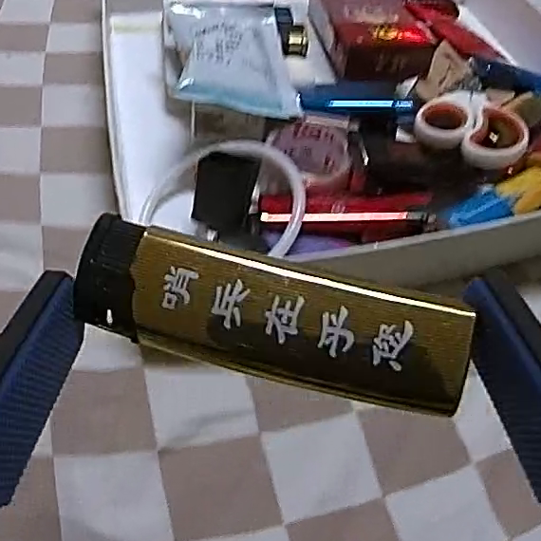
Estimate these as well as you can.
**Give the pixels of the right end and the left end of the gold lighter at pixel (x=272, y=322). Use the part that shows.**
(x=468, y=365) and (x=79, y=264)

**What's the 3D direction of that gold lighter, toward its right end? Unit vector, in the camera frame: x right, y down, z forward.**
x=0.96, y=0.25, z=-0.14

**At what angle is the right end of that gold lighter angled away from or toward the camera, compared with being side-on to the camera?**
7° toward

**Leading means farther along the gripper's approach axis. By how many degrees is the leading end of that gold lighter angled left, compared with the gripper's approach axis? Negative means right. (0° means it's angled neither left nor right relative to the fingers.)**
75

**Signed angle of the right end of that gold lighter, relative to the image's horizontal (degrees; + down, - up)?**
15

